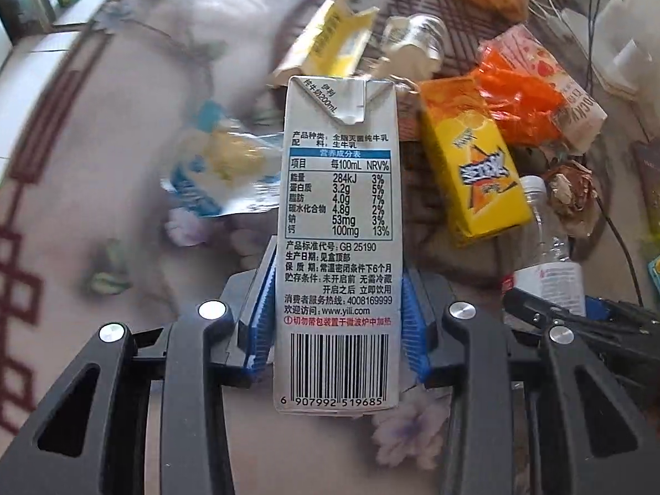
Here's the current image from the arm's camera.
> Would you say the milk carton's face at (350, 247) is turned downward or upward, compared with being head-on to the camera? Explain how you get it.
Normal (right, down, forward): x=0.02, y=-0.17, z=-0.99
Result: up
